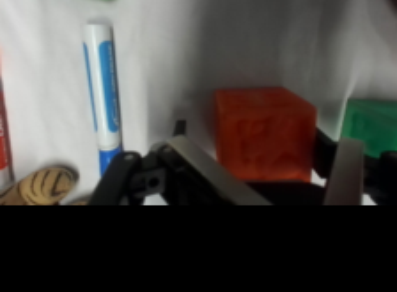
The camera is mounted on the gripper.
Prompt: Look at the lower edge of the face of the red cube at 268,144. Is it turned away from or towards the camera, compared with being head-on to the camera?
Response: away

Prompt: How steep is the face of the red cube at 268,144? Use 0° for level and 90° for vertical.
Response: 2°

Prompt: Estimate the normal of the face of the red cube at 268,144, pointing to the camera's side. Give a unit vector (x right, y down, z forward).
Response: (0.01, 0.43, -0.90)

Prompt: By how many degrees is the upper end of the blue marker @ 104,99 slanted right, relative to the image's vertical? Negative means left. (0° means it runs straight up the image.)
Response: -6

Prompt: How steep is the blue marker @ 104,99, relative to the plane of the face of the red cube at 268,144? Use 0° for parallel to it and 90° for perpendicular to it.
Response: 2°

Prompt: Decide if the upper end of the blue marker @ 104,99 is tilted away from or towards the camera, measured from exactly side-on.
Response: towards

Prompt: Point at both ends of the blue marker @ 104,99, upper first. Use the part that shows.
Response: 96,25 and 112,172

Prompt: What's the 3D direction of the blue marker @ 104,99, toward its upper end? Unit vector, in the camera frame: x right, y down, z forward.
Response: (0.01, -0.89, -0.46)

